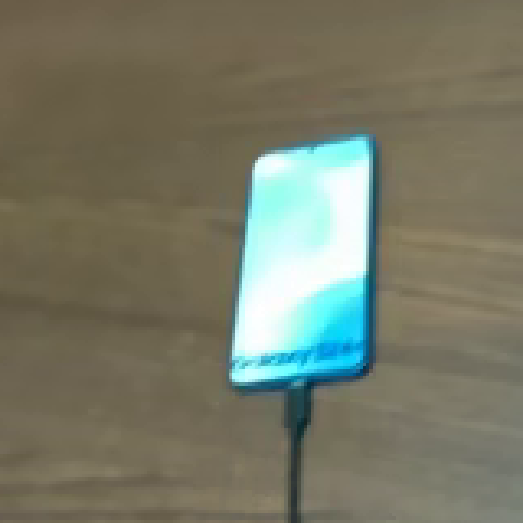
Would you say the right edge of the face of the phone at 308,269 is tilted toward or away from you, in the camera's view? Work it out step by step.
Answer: Normal (right, down, forward): [-0.37, -0.58, -0.72]
Result: toward me
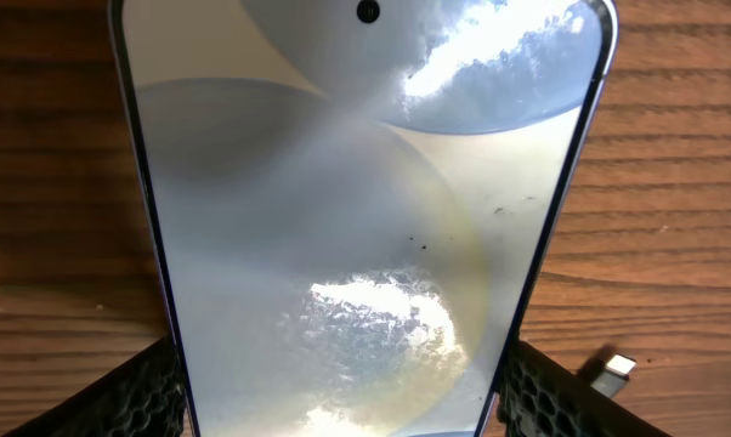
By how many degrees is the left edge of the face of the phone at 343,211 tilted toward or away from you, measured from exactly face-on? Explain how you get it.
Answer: Normal (right, down, forward): [0.10, 0.46, -0.88]
Result: 3° toward me
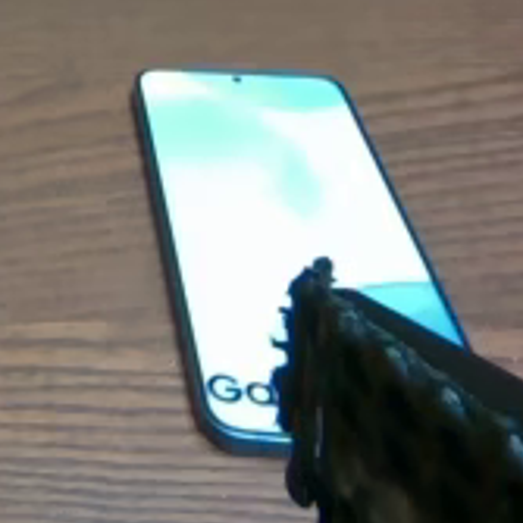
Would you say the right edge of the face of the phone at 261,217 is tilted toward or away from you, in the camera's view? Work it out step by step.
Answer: Normal (right, down, forward): [0.20, -0.69, -0.69]
Result: away from me
